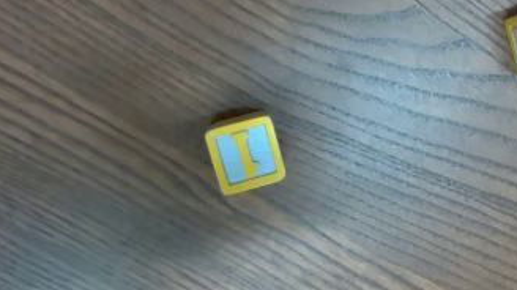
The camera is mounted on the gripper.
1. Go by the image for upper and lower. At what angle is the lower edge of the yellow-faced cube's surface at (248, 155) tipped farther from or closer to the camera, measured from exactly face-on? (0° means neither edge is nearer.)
farther by 9 deg
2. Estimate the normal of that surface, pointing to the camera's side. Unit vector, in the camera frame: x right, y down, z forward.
[0.03, 0.14, -0.99]
